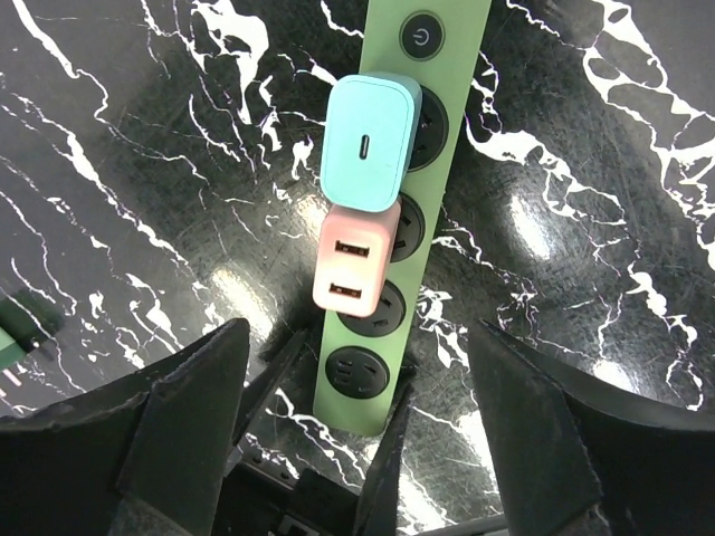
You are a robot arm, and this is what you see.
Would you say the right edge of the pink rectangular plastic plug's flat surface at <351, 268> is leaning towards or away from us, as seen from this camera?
Towards

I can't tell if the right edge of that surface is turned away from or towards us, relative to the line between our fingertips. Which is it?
Towards

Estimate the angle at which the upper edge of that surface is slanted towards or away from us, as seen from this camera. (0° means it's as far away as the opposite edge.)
Towards by 28 deg

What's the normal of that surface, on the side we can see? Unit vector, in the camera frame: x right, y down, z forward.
[-0.20, 0.45, -0.87]

